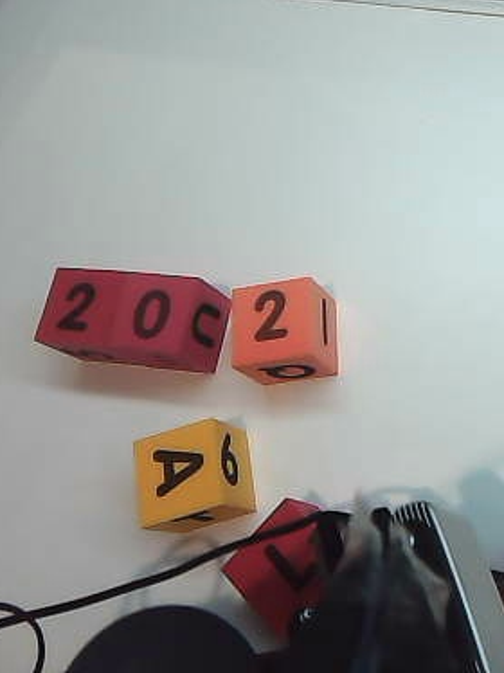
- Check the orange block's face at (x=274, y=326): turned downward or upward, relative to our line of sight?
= up
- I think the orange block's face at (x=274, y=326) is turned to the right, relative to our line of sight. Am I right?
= no
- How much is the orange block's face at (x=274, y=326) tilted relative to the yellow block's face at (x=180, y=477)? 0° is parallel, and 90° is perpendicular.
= 0°
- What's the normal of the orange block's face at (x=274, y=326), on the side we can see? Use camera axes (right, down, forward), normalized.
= x=-0.39, y=-0.27, z=-0.88
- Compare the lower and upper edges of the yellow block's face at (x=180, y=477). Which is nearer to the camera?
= lower
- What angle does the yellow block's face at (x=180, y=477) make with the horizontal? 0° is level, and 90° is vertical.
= 0°
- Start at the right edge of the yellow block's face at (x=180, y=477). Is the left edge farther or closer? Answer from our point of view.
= farther
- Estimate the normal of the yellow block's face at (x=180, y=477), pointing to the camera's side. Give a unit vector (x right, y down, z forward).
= x=-0.39, y=-0.28, z=-0.88
